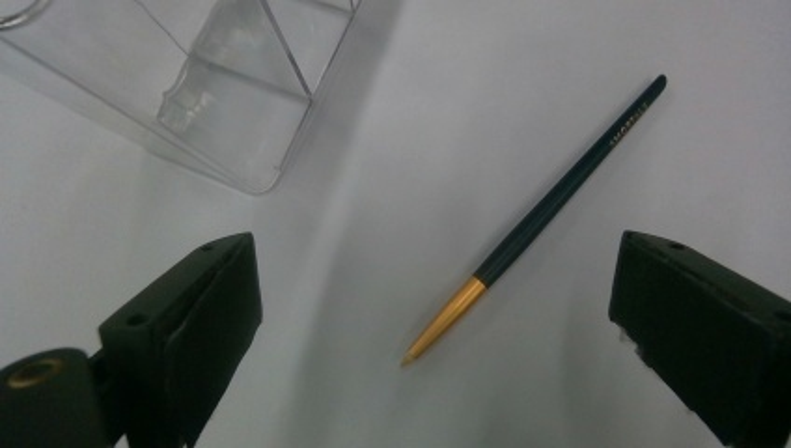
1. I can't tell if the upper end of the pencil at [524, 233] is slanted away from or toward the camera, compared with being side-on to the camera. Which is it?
away
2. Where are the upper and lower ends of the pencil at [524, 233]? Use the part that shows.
[666, 77] and [402, 365]
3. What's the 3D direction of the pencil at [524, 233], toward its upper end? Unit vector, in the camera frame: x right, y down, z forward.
(0.70, -0.70, 0.14)
